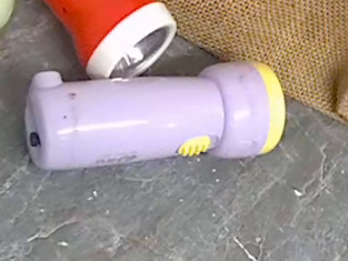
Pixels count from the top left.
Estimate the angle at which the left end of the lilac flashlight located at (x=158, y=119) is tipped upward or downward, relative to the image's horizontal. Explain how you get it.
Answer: Ends: left (x=26, y=131); right (x=284, y=107)
Result: 5° down
